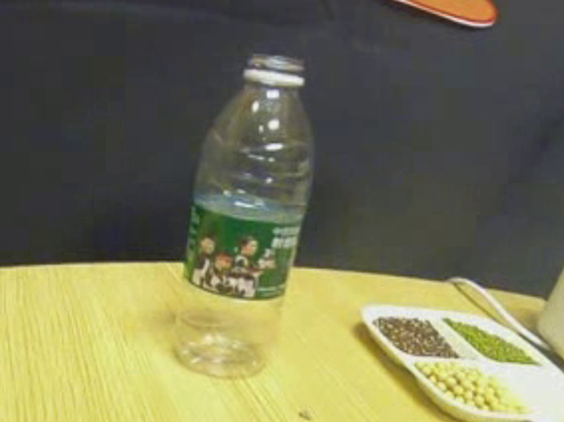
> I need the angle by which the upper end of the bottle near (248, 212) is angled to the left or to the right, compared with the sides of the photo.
9° to the right.
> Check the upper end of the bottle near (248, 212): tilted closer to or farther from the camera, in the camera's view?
Closer to the camera.
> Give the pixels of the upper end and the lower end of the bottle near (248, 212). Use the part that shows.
(271, 55) and (221, 375)
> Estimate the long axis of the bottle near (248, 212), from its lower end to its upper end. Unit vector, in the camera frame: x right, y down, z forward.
x=0.16, y=-0.98, z=-0.14
